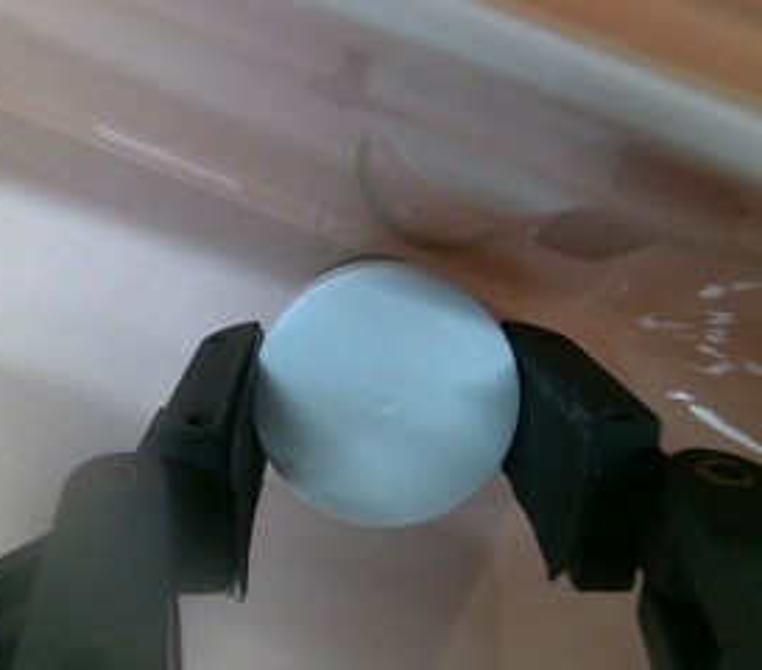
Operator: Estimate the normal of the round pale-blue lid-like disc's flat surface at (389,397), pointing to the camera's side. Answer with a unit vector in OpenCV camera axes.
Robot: x=0.07, y=0.11, z=-0.99
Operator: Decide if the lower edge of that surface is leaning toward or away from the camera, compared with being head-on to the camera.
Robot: away from the camera
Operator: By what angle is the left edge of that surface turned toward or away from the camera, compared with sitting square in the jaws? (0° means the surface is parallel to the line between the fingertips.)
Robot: 1 degree away from the camera
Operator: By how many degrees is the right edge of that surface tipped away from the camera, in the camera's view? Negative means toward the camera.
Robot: 5
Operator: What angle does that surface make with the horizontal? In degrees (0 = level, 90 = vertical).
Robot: 1 degree
